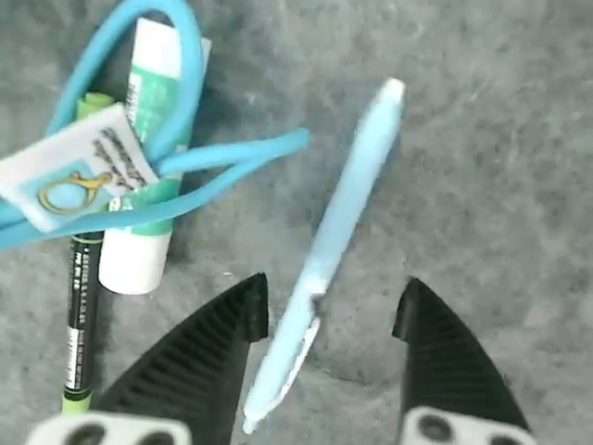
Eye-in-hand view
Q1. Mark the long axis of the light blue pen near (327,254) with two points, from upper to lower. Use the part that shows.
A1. (398,80) and (253,436)

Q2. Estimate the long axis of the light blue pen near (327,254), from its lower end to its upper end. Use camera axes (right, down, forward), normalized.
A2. [0.33, -0.89, -0.33]

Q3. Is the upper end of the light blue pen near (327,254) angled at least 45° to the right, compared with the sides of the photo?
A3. No.

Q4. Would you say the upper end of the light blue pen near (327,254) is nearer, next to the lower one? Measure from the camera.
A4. Yes.

